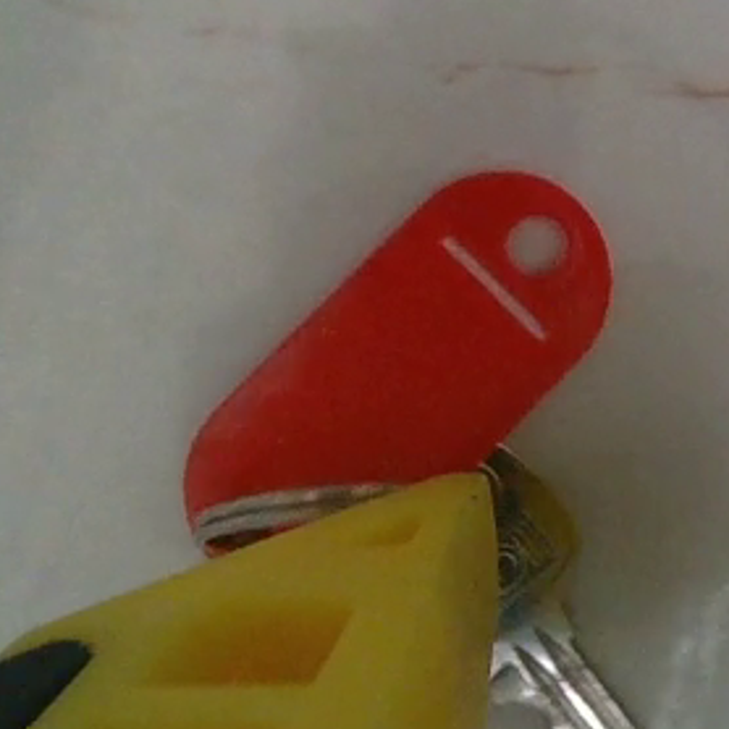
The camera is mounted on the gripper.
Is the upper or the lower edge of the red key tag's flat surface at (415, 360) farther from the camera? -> lower
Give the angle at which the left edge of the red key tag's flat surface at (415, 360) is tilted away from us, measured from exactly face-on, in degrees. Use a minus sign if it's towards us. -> 0
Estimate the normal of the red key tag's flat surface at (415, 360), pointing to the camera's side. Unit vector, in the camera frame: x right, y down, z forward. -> [-0.04, 0.18, -0.98]
